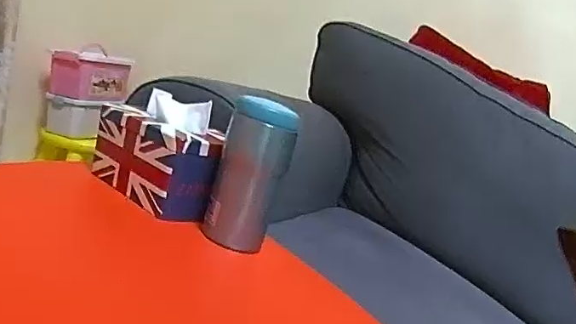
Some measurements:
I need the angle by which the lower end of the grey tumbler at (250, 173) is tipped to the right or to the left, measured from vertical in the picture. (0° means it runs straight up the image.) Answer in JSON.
{"direction": "left", "degrees": 14}
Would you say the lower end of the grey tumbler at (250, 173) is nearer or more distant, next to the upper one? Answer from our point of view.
More distant
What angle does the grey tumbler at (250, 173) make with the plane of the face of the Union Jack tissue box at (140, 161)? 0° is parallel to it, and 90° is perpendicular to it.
1 degree
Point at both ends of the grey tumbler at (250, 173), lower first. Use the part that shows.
(230, 248) and (268, 99)
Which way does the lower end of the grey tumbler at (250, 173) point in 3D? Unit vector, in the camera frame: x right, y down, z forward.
x=-0.30, y=0.94, z=0.16
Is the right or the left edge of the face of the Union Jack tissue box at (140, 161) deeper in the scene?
The left edge
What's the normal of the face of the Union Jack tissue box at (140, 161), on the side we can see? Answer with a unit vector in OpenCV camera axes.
x=-0.64, y=-0.09, z=-0.76
